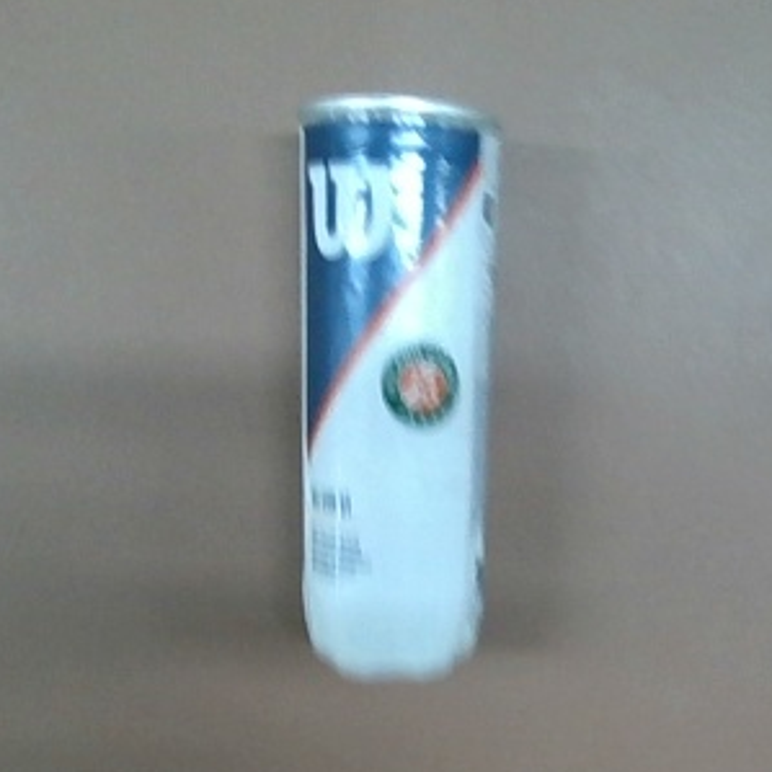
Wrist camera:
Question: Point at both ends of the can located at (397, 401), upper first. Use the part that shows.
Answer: (403, 96) and (392, 677)

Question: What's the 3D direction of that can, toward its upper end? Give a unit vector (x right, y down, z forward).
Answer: (0.03, -0.99, -0.10)

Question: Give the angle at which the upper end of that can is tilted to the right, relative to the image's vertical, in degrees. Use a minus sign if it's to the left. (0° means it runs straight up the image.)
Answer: 1

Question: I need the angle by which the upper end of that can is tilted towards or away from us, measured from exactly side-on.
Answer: 7° towards

